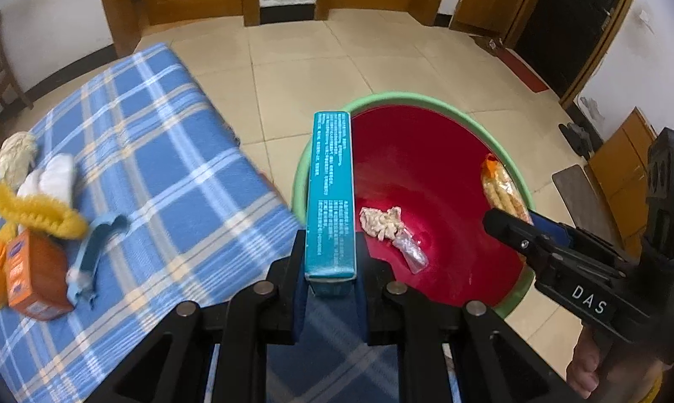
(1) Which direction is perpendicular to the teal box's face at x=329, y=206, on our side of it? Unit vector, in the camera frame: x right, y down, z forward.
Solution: x=0.03, y=-0.46, z=-0.89
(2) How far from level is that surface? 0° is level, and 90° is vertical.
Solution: 6 degrees
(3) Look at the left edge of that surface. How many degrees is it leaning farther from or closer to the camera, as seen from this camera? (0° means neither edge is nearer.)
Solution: 0 degrees
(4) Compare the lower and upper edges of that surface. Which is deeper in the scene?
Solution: upper
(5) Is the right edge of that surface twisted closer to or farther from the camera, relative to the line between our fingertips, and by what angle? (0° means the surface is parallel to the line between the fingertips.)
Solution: 0 degrees
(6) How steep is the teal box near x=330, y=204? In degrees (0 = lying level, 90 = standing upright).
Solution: 0 degrees
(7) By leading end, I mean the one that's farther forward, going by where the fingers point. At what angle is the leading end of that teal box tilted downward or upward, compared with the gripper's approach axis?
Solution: 41 degrees up
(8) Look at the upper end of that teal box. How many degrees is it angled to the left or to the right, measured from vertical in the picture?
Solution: 0 degrees
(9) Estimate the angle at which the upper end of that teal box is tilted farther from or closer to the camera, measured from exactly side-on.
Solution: 31 degrees farther
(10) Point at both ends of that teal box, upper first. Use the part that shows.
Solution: x=331, y=111 and x=329, y=297
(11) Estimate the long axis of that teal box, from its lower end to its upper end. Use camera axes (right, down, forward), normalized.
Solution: x=-0.01, y=-0.88, z=0.47
